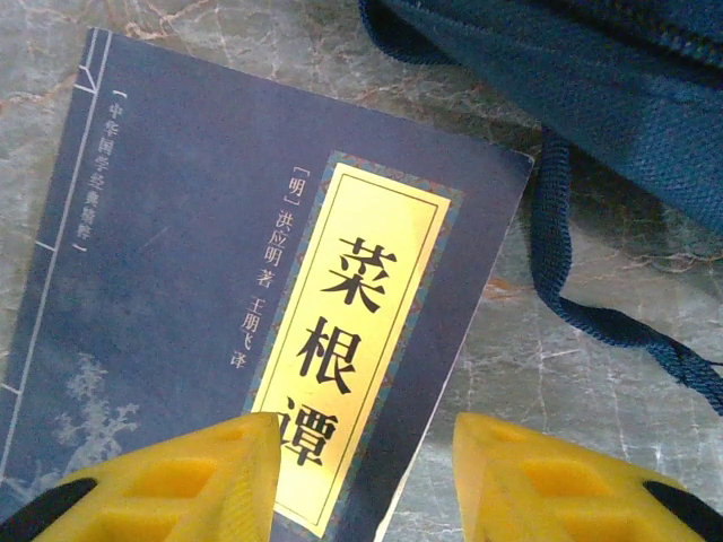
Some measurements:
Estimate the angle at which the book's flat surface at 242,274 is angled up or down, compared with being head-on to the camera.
1 deg down
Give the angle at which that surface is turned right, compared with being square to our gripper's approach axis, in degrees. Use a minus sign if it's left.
-14
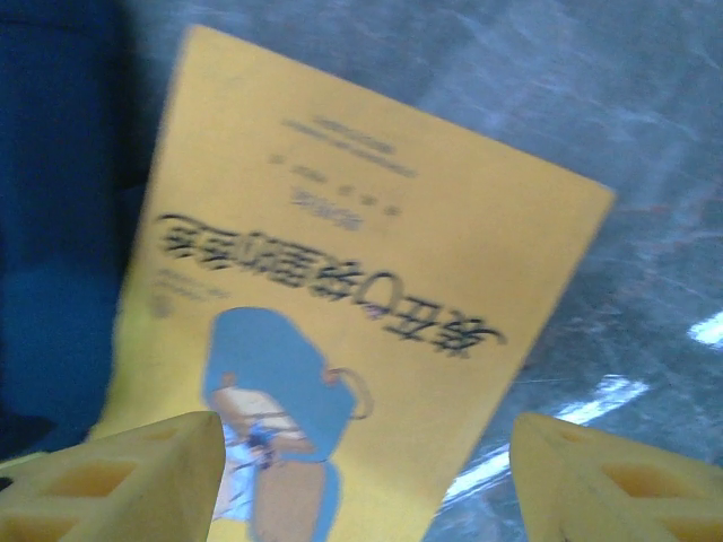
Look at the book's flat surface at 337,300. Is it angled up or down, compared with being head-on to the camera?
down
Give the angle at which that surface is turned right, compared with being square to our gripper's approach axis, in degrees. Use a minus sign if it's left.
-19
